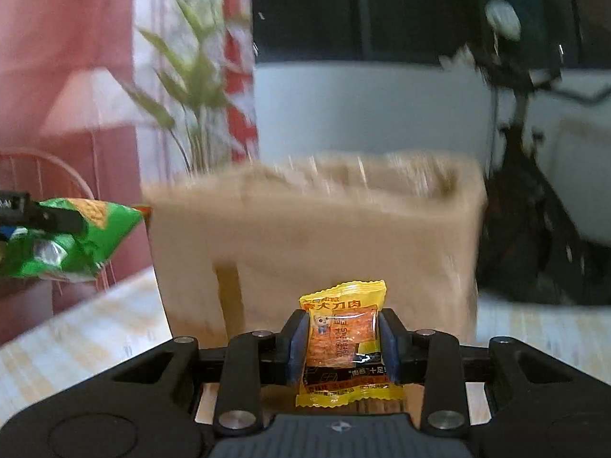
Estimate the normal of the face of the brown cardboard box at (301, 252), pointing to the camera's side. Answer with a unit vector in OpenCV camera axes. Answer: [-0.47, 0.31, -0.83]
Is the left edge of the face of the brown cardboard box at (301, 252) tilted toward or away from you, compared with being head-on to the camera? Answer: Away
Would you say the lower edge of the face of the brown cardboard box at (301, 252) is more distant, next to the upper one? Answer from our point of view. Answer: Yep
